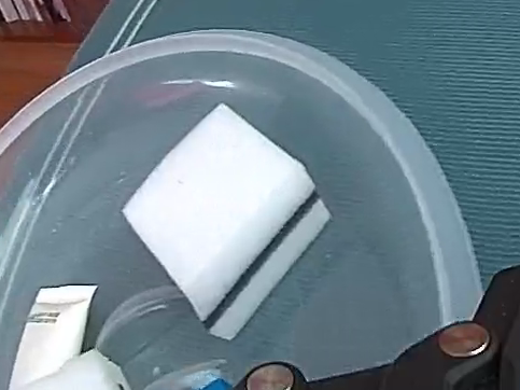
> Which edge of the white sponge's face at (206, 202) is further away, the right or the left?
left
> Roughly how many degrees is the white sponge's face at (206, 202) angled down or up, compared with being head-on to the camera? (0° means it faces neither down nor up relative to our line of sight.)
33 degrees up
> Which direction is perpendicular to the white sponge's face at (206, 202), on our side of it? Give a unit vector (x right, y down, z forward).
(-0.36, -0.51, -0.79)
